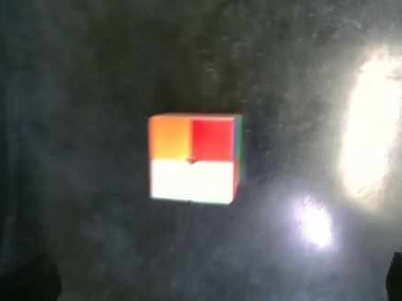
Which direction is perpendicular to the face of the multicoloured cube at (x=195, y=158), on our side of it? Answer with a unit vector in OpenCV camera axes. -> (-0.23, 0.14, -0.96)
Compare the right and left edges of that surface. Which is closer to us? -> the right edge
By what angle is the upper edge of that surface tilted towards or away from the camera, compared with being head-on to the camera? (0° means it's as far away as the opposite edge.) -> 10 degrees towards the camera
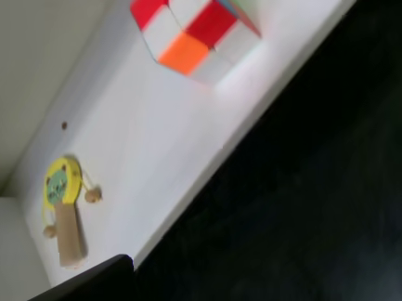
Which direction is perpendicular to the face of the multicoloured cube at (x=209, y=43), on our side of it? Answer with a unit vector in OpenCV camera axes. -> (0.37, 0.76, -0.54)
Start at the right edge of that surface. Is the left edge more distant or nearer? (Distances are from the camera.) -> nearer
